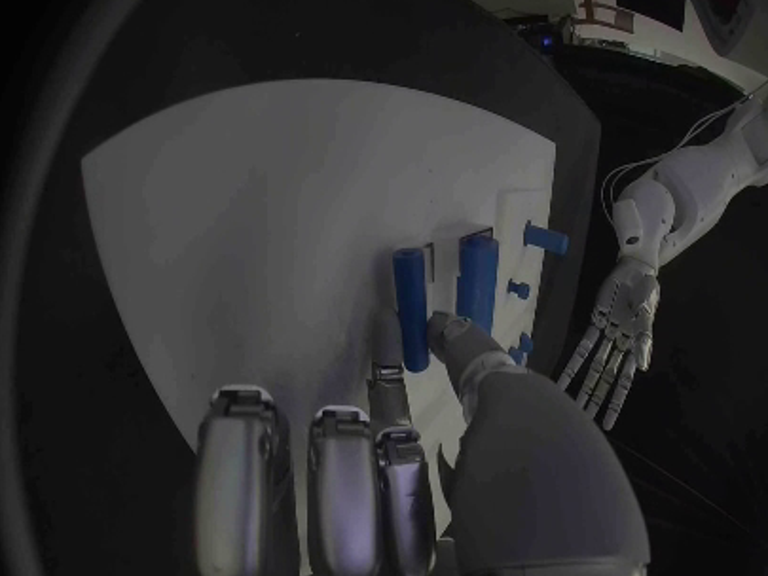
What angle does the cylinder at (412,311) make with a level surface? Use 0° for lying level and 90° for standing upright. 1°
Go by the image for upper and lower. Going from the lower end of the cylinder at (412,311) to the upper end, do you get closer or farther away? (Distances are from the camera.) closer
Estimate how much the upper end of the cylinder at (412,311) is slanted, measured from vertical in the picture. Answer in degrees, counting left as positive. 3
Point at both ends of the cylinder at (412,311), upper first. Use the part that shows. (408,248) and (415,372)
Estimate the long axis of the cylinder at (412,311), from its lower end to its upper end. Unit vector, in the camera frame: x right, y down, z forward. (-0.12, -0.93, -0.35)
